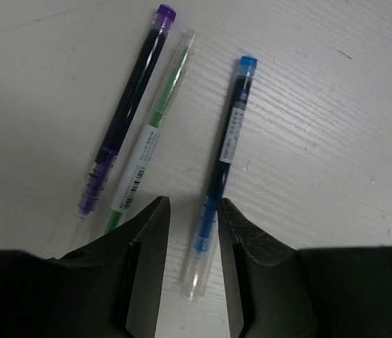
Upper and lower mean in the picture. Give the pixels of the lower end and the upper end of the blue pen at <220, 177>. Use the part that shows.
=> <189, 299> and <249, 56>
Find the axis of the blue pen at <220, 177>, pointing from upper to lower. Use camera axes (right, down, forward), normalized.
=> [-0.22, 0.96, 0.15]
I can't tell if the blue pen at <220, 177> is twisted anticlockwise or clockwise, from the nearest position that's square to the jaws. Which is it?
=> clockwise
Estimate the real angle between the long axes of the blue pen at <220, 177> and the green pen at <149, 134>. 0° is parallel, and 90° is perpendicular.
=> 12 degrees
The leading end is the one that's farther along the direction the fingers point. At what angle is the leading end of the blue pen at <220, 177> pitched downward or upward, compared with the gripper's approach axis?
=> up by 48 degrees
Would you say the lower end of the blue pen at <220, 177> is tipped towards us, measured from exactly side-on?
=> no
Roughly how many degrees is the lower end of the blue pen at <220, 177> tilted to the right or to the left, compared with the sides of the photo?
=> left by 14 degrees
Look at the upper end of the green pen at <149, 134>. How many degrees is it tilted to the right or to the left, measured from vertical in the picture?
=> right by 22 degrees
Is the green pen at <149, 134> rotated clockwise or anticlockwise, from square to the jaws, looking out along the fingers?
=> clockwise
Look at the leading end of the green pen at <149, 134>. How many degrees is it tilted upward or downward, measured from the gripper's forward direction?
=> up by 41 degrees
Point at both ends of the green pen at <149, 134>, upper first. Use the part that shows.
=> <192, 31> and <109, 234>
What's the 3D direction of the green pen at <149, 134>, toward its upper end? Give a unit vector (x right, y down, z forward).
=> [0.39, -0.92, -0.03]
